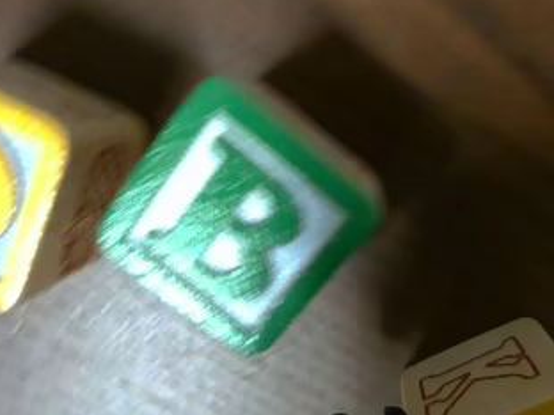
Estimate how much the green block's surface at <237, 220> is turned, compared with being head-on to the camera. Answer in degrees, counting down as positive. 12
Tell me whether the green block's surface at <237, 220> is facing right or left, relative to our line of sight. left
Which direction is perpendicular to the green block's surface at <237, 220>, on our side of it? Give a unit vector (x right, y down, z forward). [-0.15, 0.18, -0.97]
